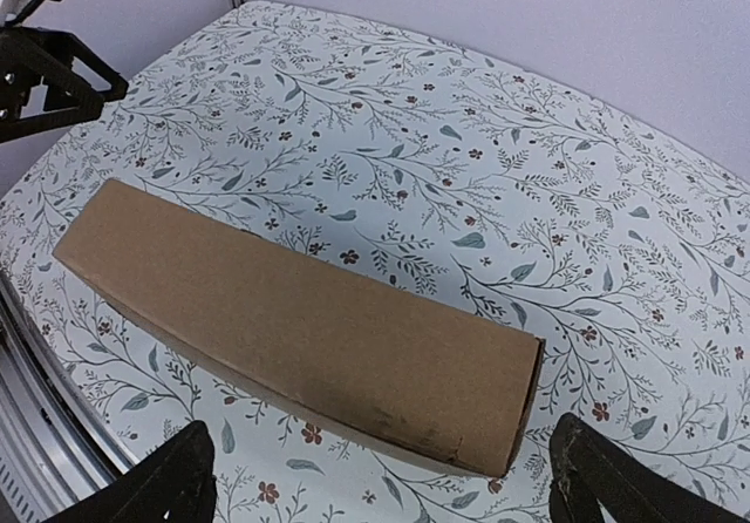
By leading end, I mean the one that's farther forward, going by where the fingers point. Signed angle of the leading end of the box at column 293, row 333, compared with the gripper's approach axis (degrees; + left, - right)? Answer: 68
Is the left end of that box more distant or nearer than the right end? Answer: More distant
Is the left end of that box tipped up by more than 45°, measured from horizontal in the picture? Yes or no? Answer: No
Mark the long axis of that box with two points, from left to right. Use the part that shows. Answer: column 74, row 211 and column 526, row 426
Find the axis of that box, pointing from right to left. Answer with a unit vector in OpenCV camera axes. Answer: (-0.91, -0.34, 0.22)
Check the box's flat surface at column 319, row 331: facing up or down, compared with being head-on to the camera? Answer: Up
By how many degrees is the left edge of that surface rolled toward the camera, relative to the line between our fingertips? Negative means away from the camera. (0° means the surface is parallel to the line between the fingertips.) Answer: 0
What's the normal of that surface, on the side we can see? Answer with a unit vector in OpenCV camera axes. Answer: (-0.02, -0.52, -0.86)
